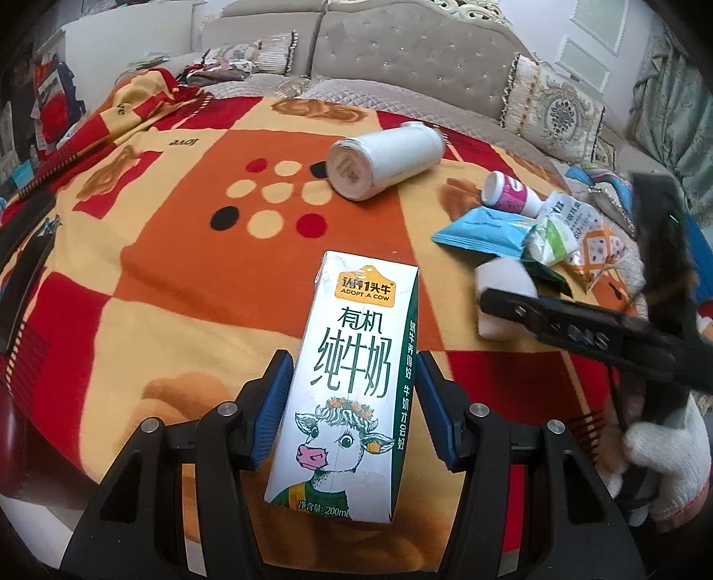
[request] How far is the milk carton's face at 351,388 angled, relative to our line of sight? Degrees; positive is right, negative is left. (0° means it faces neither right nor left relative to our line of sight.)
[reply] 5
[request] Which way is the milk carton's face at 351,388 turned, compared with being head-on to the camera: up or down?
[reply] up
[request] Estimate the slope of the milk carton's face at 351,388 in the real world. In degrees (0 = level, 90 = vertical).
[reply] 6°
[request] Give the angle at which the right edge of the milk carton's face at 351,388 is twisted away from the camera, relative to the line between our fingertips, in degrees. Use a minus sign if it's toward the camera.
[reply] 5
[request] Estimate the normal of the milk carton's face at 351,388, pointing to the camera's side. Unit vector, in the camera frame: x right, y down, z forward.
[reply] (0.11, -0.53, -0.84)
